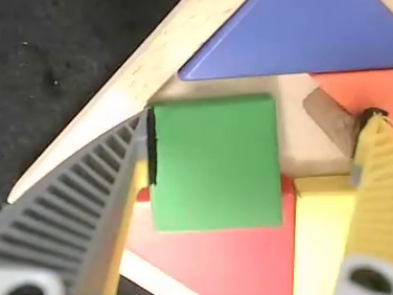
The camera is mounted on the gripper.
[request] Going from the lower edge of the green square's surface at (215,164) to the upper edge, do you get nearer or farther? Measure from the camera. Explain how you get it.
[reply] Normal (right, down, forward): x=0.01, y=0.55, z=-0.83
Result: nearer
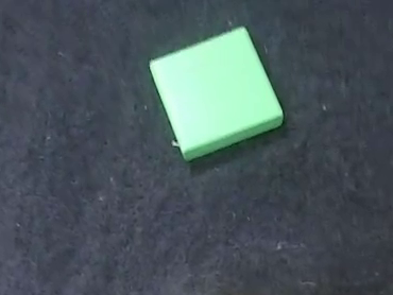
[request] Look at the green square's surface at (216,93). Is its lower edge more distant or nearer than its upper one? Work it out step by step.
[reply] Normal (right, down, forward): x=-0.10, y=-0.37, z=-0.92
Result: nearer
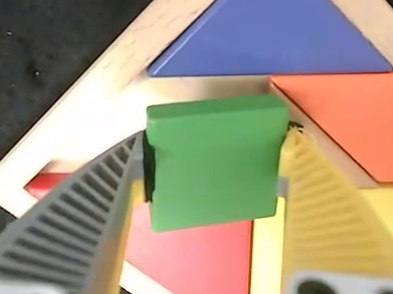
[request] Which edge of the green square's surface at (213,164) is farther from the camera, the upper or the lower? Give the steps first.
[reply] Normal (right, down, forward): x=0.15, y=0.51, z=-0.84
Result: lower
